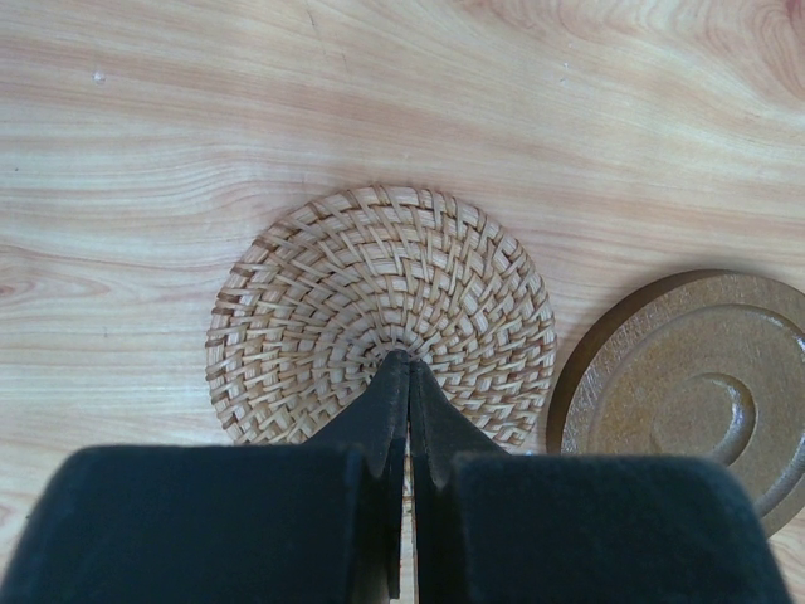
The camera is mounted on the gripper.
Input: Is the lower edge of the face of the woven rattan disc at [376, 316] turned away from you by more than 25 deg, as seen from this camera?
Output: no
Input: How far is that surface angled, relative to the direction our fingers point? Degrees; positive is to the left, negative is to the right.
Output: -12
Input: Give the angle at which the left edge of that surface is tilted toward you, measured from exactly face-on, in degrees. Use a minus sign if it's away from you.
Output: 6
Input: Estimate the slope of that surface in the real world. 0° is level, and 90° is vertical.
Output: 1 deg
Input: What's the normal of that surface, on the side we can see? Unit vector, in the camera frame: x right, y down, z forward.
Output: (0.15, 0.23, -0.96)
